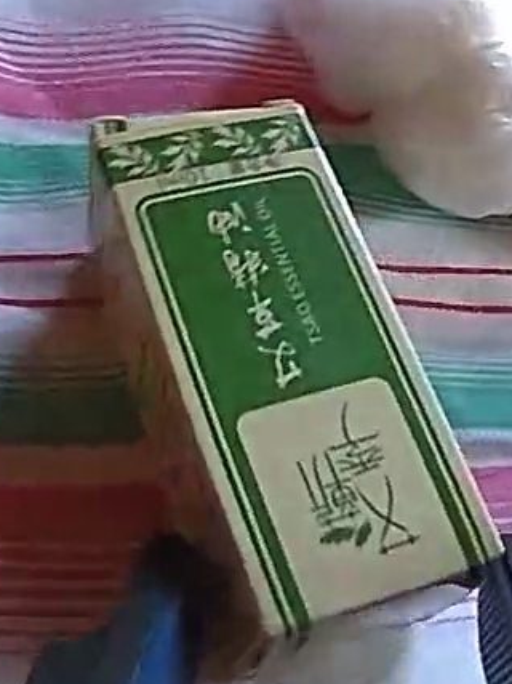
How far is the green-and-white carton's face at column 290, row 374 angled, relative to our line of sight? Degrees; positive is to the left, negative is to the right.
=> -10
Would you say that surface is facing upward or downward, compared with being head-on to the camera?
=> Upward.
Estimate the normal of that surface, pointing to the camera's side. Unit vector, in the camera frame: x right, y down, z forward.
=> x=0.13, y=-0.45, z=-0.88
